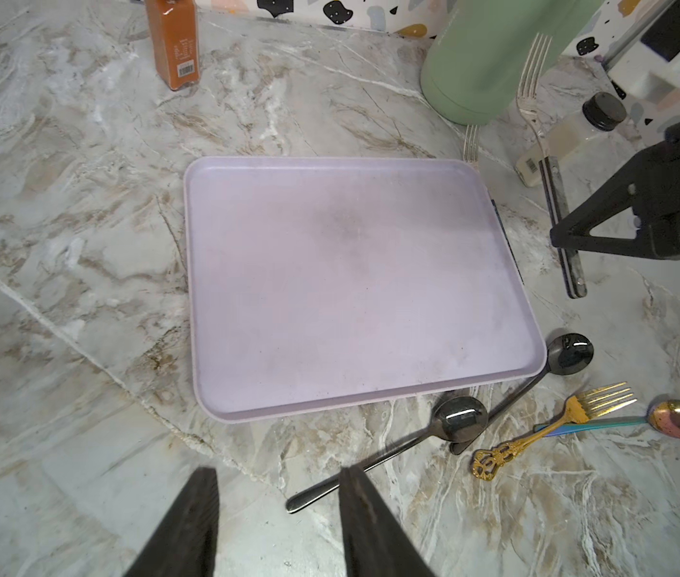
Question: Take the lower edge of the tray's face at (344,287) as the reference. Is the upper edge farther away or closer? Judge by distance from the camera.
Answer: Farther away.

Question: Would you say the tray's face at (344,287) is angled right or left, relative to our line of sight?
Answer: Right.

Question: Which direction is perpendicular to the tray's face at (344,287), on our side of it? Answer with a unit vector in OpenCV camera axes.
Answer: x=0.34, y=-0.35, z=-0.87

